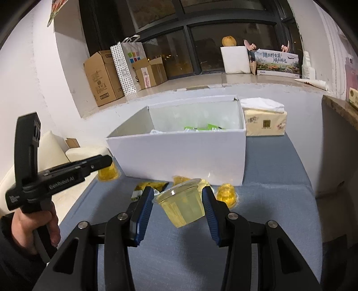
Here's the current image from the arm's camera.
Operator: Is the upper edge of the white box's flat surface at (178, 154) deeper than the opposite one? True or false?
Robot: False
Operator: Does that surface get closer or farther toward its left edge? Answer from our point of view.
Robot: Farther
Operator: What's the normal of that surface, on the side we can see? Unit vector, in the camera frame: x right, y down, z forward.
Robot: x=-0.30, y=0.58, z=-0.76
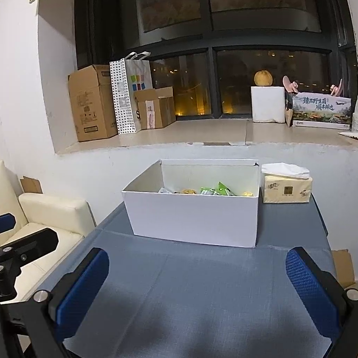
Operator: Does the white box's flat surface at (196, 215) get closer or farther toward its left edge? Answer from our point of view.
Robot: Farther
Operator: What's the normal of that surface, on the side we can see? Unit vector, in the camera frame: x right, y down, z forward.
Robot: x=-0.33, y=0.42, z=-0.85
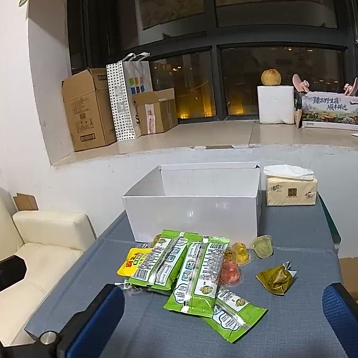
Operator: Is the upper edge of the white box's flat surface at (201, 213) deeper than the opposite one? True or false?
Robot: False
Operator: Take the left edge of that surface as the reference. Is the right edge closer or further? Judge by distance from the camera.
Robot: Closer
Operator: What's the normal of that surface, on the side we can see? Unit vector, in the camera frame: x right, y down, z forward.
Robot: x=-0.33, y=0.40, z=-0.85
